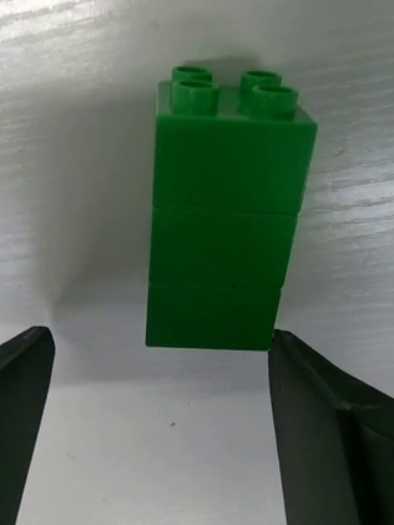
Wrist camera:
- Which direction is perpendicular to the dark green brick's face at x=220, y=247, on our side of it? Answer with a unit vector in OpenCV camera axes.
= x=0.03, y=0.49, z=-0.87
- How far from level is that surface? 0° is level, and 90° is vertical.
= 2°.
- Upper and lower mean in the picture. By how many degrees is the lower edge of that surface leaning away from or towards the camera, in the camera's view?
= Away from the camera by 28°.
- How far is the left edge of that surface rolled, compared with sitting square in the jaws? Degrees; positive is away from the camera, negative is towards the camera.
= 0
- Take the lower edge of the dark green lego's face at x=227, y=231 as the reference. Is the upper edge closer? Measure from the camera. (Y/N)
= Y
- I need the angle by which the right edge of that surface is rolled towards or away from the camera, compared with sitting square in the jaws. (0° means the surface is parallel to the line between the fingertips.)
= 0°.
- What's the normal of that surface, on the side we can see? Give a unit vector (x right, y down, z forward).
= x=0.03, y=0.48, z=-0.88
